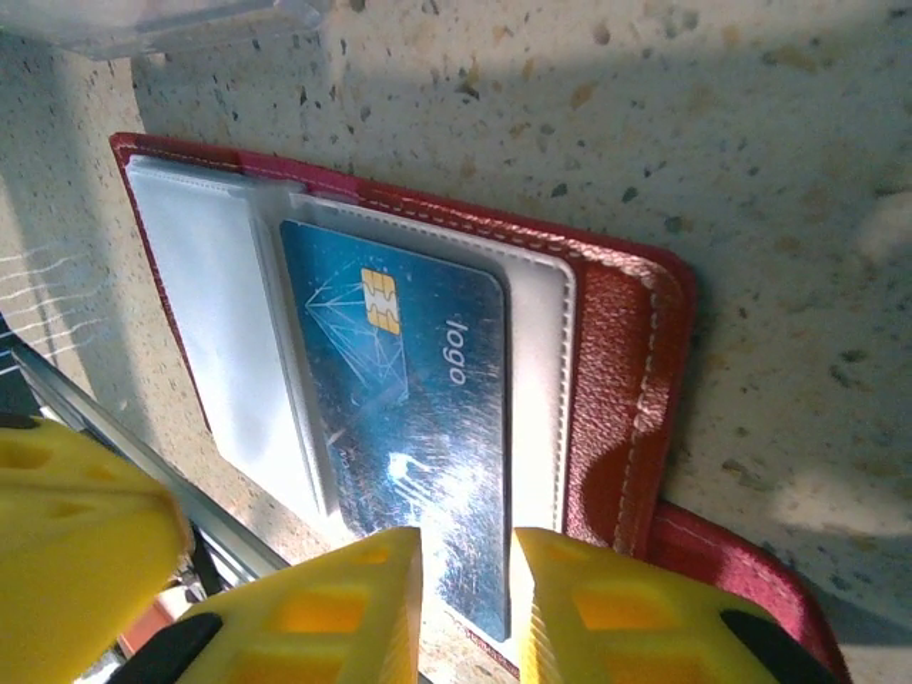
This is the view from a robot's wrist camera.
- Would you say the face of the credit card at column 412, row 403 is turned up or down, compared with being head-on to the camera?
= down
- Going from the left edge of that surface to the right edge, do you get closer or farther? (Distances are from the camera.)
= closer
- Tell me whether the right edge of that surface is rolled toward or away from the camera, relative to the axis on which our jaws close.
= toward
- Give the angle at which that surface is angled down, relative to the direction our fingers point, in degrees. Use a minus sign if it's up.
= 5
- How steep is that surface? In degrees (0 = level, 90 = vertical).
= 1°
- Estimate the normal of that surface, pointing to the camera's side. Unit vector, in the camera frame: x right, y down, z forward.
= (-0.65, 0.39, -0.65)
